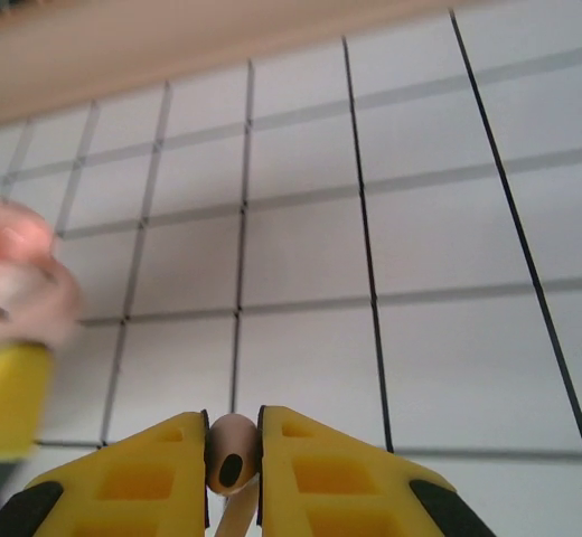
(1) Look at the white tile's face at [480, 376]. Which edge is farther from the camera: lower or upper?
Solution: upper
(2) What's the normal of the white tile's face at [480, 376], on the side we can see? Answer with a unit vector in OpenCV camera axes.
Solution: [-0.20, -0.49, -0.85]
